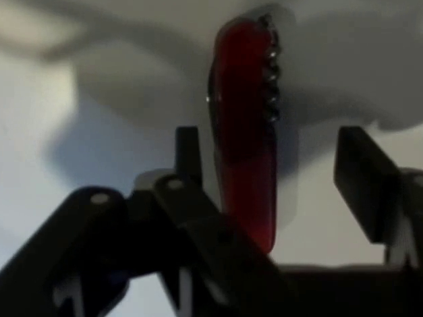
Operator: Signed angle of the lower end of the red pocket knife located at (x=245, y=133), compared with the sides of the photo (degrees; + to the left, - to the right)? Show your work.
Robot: Ends: lower (x=252, y=252); upper (x=238, y=17)
Result: -3
